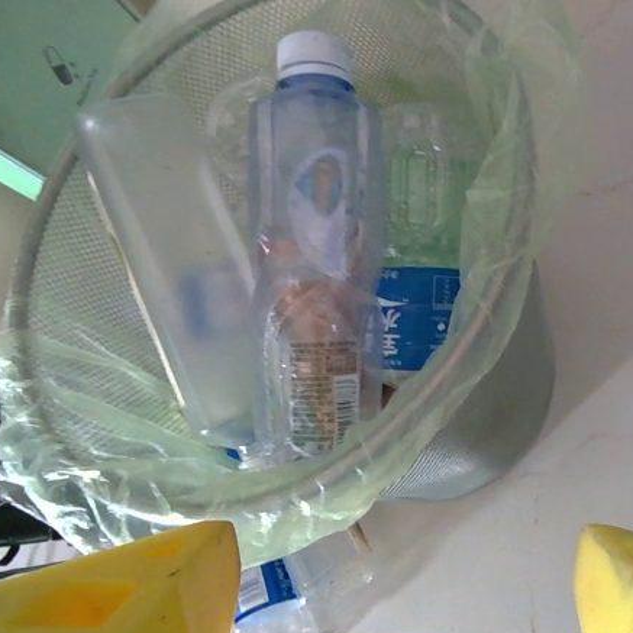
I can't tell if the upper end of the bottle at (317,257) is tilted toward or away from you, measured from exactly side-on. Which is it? Away
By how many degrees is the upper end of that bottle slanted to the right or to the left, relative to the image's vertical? 0°
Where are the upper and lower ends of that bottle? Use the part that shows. (317,32) and (318,461)
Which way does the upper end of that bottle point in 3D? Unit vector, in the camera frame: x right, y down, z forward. x=0.00, y=-1.00, z=0.07
